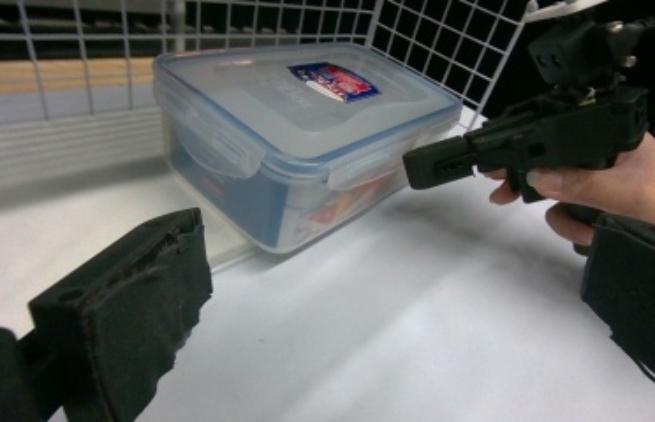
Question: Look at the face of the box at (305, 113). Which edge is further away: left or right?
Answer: Right.

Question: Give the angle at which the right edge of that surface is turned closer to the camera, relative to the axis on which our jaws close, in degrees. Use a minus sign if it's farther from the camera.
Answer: -16

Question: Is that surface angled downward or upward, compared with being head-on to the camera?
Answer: Up.

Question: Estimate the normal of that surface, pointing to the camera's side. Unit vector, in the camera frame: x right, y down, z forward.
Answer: (0.22, -0.73, -0.65)

